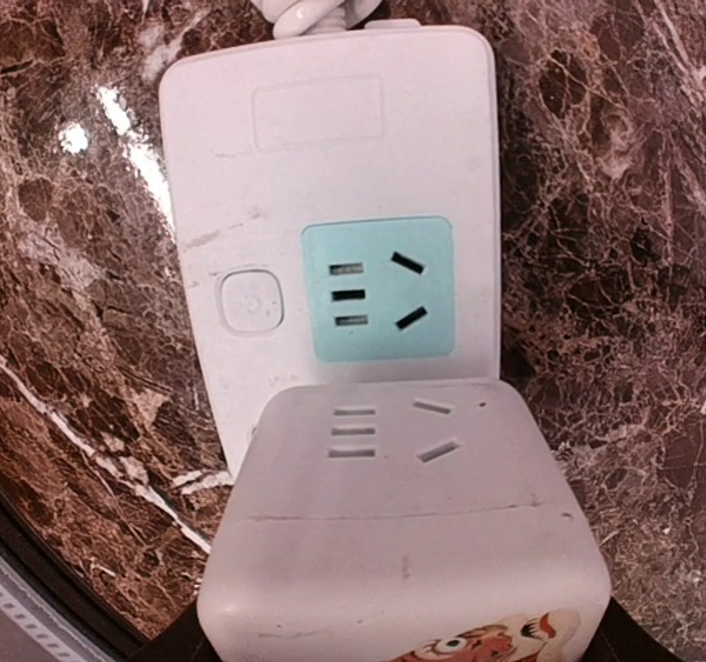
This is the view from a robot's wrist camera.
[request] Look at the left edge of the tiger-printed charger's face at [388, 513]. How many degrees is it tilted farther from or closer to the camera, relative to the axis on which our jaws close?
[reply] 0°.
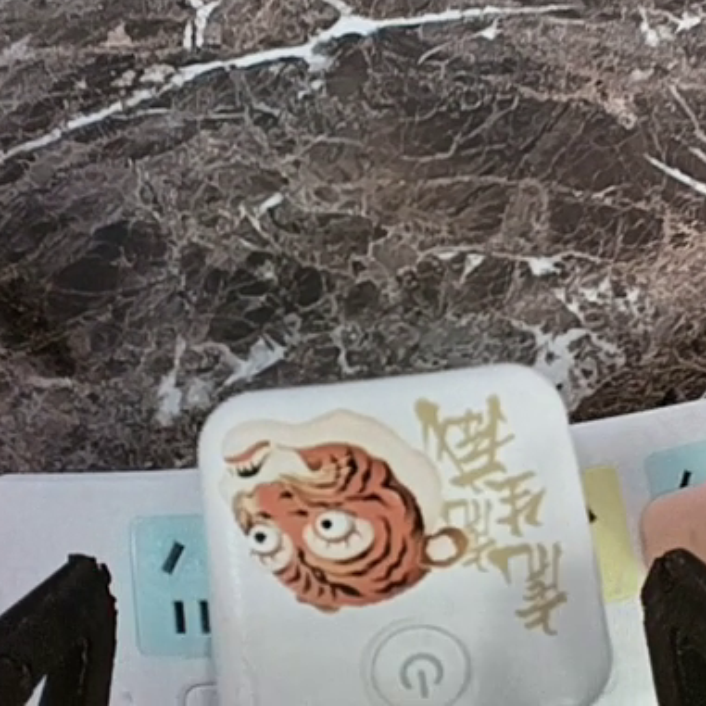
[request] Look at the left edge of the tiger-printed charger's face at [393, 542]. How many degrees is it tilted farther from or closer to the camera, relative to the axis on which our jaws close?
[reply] Closer to the camera by 2°.
